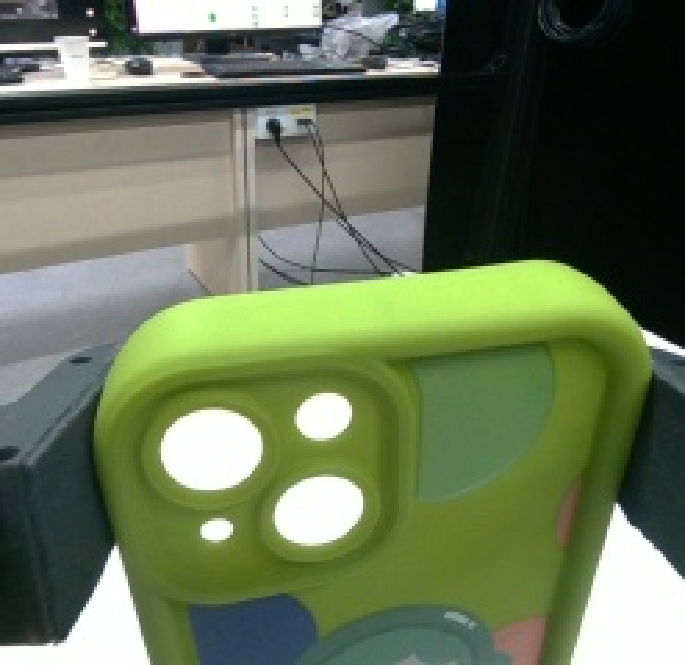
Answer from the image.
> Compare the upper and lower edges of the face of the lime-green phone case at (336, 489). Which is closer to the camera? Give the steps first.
Normal (right, down, forward): x=0.19, y=0.37, z=-0.91
Result: Upper.
